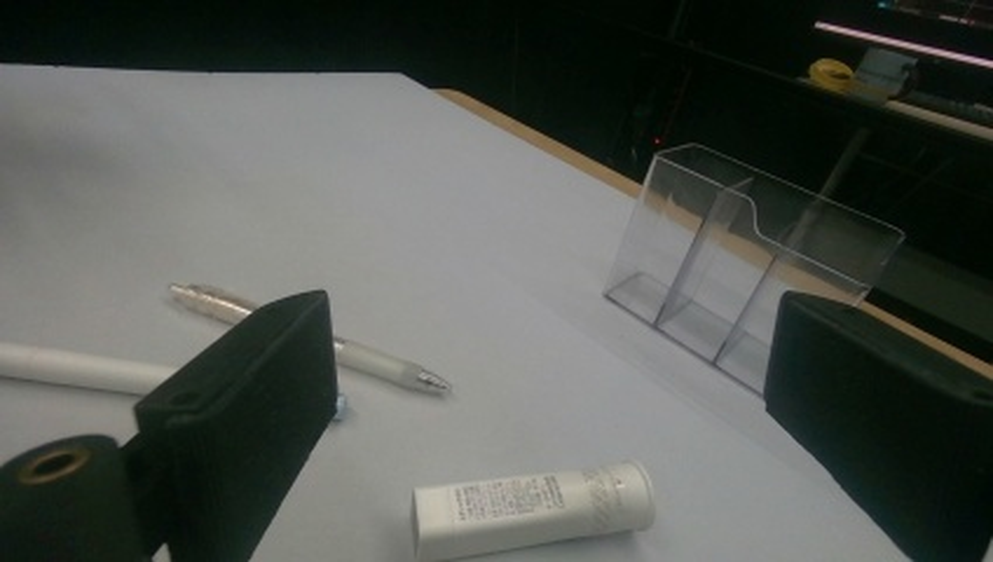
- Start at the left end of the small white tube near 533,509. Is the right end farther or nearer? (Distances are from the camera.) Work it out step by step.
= Ends: right 655,496; left 412,521
Axis, left to right (right, down, forward): x=0.96, y=0.03, z=0.27
Result: farther
